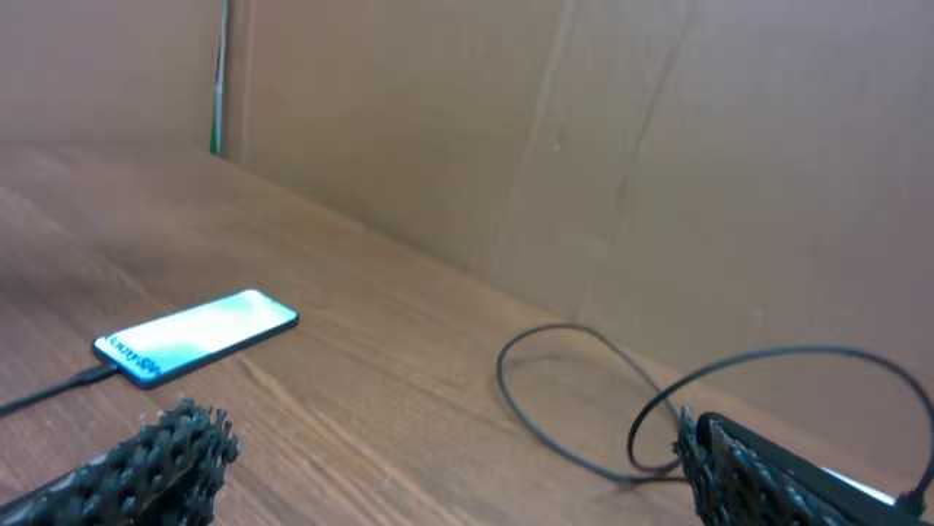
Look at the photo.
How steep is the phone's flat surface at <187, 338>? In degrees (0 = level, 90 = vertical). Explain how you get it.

Normal (right, down, forward): x=0.23, y=-0.90, z=-0.36
Up: x=0.24, y=-0.90, z=-0.35
Result: 1 deg

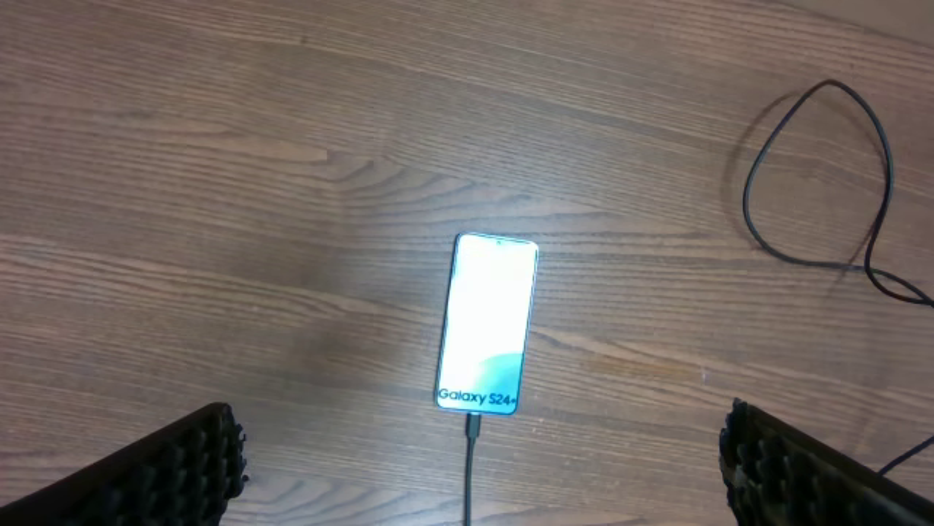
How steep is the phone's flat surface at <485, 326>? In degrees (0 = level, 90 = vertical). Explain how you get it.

Normal (right, down, forward): x=0.14, y=-0.02, z=-0.99
Up: x=0.15, y=-0.03, z=-0.99
Result: 1 deg

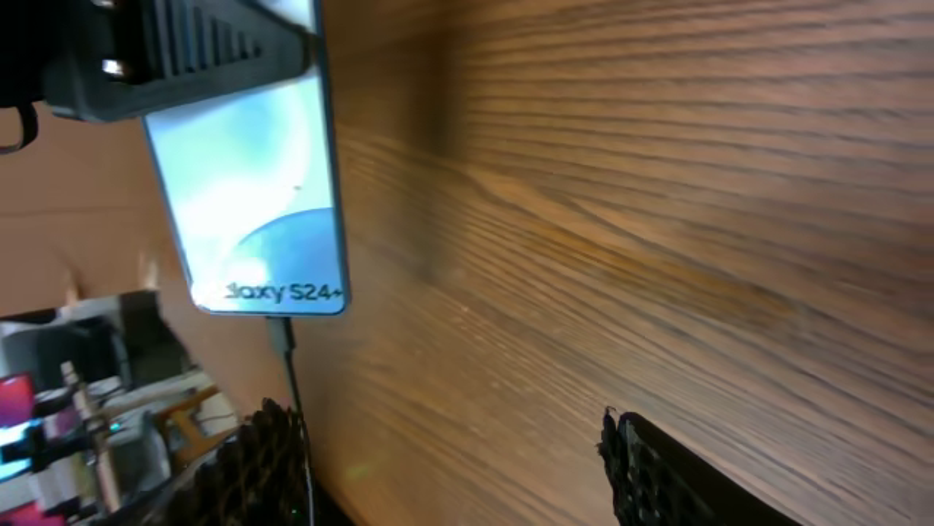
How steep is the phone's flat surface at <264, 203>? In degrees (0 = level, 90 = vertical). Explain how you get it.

Normal (right, down, forward): x=0.02, y=0.48, z=-0.88
Up: x=-0.68, y=0.19, z=-0.71
Result: 45 deg

